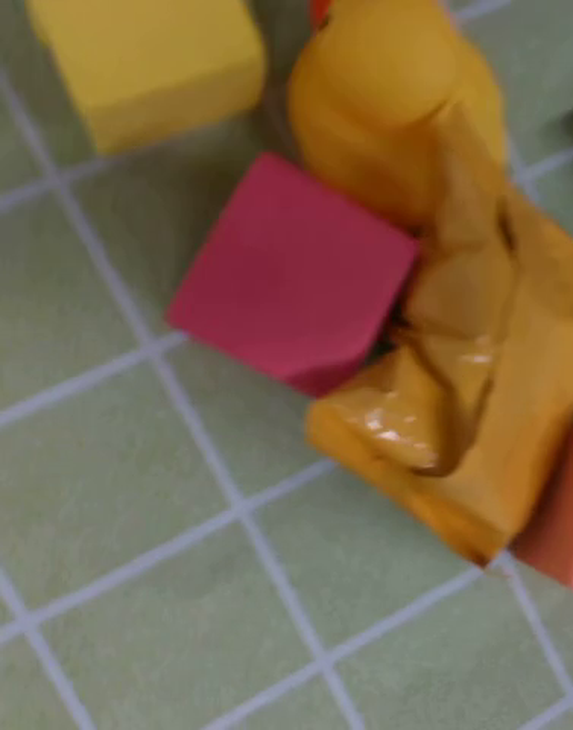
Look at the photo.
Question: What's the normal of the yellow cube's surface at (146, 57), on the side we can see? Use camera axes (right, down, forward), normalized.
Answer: [0.08, -0.04, -1.00]

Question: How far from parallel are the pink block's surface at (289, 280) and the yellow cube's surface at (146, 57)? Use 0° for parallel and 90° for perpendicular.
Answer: 3 degrees

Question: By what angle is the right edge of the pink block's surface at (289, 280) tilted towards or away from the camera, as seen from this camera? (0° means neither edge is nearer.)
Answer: Away from the camera by 3 degrees

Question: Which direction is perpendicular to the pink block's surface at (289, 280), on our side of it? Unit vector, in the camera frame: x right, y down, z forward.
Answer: [0.05, 0.00, -1.00]

